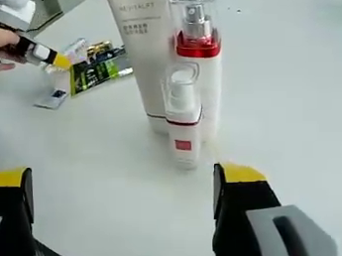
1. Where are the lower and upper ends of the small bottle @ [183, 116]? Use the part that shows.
[184, 168] and [179, 63]
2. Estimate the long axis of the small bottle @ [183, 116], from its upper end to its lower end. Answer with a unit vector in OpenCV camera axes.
(0.08, 0.71, 0.70)
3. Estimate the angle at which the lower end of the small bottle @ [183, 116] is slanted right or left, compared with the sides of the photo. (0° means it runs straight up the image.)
3 deg right
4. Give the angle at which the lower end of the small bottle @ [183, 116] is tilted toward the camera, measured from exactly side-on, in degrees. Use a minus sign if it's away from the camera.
-45
